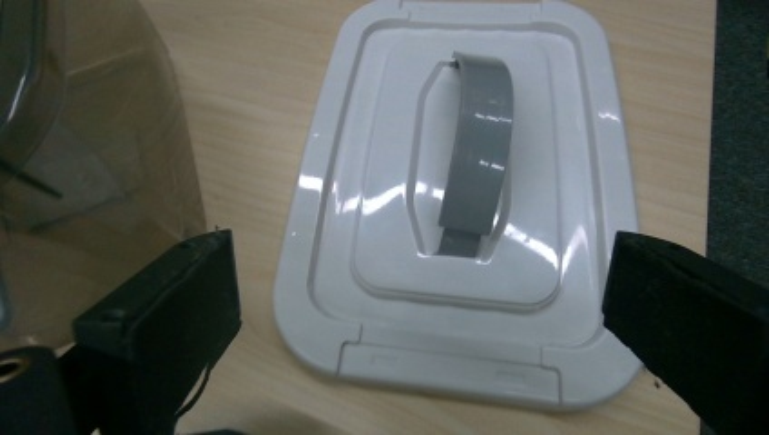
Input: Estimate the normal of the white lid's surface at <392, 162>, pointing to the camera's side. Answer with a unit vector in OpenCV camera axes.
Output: (-0.07, -0.43, -0.90)
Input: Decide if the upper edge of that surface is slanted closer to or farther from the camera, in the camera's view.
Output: farther from the camera
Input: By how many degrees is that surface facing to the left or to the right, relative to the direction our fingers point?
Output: to the left by 6 deg
